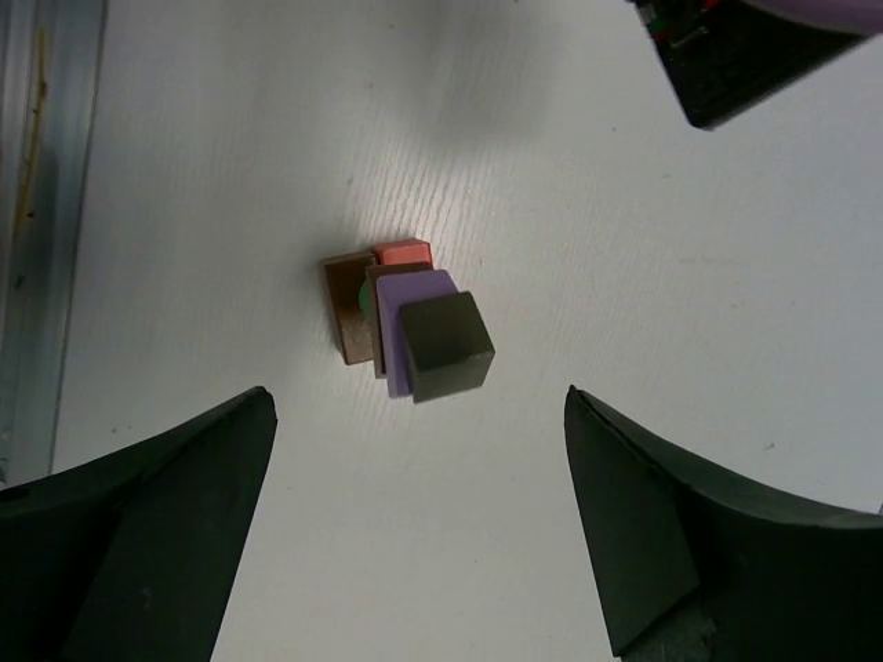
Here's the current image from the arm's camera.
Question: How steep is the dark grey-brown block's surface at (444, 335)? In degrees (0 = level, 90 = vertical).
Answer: 52 degrees.

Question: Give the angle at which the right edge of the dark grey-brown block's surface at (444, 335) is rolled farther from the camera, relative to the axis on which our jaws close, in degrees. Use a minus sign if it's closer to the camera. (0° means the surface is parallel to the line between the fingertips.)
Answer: 3

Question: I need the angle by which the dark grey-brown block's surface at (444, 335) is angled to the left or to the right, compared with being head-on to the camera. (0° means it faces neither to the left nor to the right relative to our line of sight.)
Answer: Right by 4 degrees.

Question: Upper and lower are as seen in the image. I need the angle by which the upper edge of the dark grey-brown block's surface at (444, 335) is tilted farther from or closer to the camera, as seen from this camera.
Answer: Farther by 37 degrees.

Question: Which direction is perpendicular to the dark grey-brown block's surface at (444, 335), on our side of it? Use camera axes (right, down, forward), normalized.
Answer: x=0.05, y=-0.61, z=-0.79

